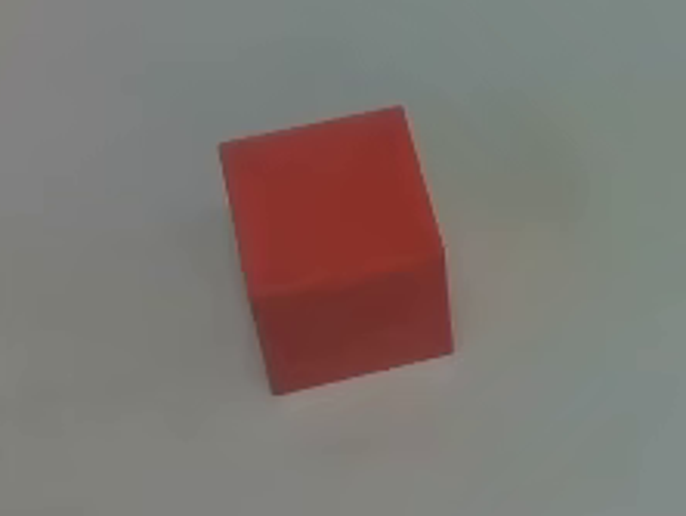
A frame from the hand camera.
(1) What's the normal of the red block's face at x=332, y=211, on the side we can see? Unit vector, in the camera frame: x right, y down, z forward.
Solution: (-0.10, -0.53, -0.84)
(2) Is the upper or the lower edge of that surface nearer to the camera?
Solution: Lower
